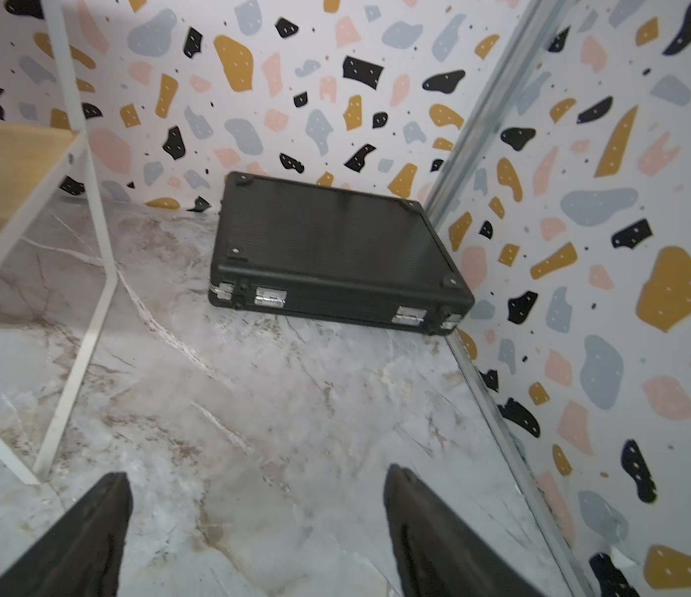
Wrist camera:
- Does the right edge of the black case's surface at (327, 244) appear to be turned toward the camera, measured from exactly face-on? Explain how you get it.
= Normal (right, down, forward): [0.32, -0.69, -0.65]
Result: Nope.
